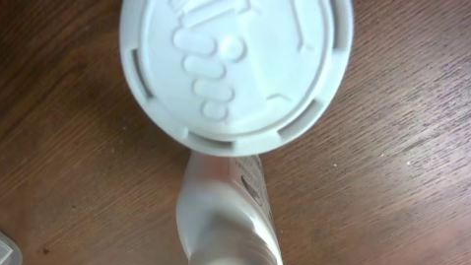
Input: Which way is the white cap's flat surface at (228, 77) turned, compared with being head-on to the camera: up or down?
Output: Down.
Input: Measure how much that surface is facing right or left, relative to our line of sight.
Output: 1 degree left.
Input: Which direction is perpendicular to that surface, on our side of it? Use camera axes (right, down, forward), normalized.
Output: (0.00, 0.40, -0.92)
